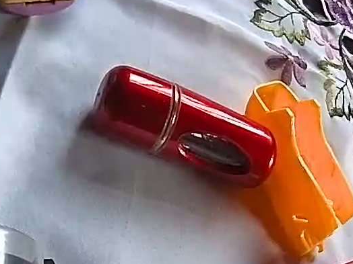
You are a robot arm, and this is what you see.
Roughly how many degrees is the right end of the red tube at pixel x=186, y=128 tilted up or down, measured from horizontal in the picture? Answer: 23 degrees down
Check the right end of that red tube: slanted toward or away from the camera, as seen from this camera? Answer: Away from the camera
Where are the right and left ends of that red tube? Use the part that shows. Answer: x=272, y=168 and x=97, y=92
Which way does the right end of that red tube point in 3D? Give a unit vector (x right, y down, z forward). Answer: x=0.88, y=0.35, z=0.32
